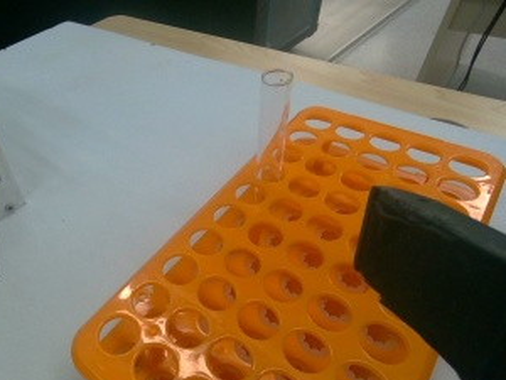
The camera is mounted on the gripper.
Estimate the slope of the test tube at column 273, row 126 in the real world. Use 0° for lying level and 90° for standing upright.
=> 84 degrees
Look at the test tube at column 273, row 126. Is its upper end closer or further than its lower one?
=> closer
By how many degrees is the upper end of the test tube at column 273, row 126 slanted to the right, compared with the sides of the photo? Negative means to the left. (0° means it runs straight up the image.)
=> 4
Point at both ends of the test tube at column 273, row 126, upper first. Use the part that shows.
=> column 277, row 69 and column 269, row 180
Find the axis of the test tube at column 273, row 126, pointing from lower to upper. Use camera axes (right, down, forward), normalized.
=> (0.01, -0.66, -0.75)
